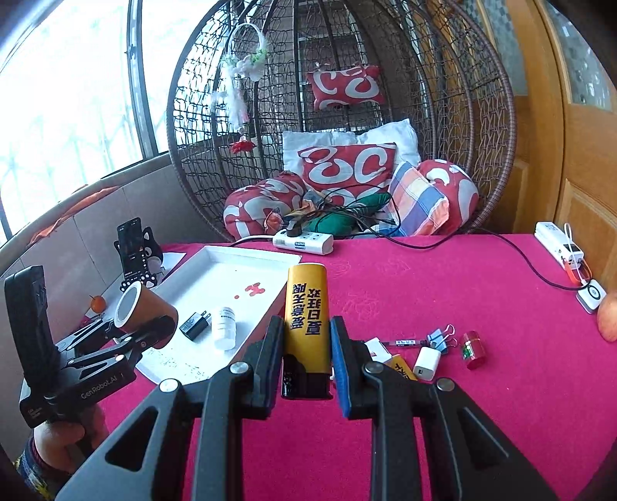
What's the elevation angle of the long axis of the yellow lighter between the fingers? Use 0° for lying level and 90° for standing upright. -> 15°
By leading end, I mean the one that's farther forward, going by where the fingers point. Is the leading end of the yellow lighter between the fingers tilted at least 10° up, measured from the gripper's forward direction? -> yes
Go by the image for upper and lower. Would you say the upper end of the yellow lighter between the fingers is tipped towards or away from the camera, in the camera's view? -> away
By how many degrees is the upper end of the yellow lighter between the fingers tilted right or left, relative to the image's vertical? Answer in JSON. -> {"direction": "left", "degrees": 1}
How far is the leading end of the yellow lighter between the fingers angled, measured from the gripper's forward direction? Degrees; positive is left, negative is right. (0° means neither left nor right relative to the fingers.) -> 0
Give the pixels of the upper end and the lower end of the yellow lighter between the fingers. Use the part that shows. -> <306, 262> and <308, 400>
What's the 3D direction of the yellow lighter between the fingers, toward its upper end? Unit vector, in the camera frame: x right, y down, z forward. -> [-0.01, -0.73, 0.68]
